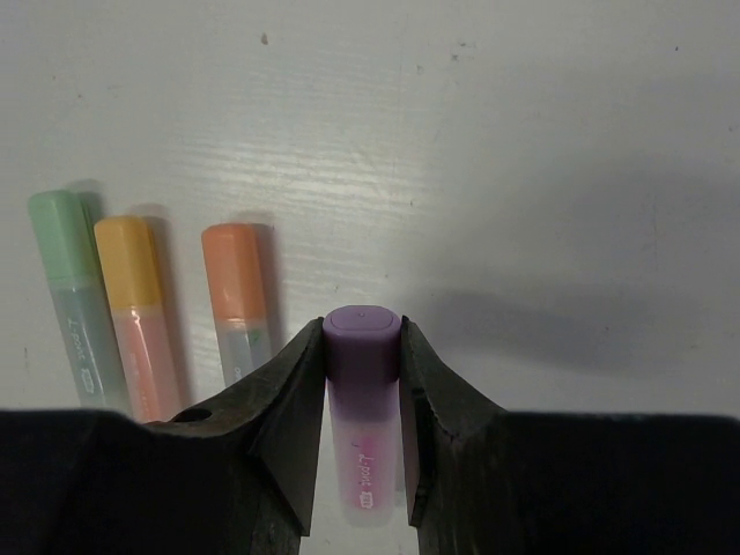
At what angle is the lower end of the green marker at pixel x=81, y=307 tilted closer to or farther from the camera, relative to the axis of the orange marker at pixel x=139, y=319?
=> 2° closer to the camera.
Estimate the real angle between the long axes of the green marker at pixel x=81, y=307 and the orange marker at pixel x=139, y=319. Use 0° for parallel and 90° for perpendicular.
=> 3°.
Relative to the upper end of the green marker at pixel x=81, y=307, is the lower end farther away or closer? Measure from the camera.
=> Farther away.
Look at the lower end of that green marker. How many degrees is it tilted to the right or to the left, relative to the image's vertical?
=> 13° to the right.
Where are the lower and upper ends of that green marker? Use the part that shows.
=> x=107, y=420 and x=54, y=190
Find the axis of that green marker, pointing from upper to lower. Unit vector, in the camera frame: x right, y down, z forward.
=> [0.11, 0.98, 0.18]
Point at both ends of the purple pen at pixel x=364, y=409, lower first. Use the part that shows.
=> x=366, y=525 and x=362, y=306
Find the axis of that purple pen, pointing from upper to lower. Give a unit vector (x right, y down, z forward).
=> [0.00, 0.85, 0.53]
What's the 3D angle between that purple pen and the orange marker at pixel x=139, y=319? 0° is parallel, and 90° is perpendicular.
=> 20°.
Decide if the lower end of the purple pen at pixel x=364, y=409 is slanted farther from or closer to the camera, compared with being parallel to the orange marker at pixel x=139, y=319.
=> Farther from the camera.
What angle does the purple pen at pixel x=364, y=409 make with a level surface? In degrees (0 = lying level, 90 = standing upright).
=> 22°.
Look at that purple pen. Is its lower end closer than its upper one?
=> No.
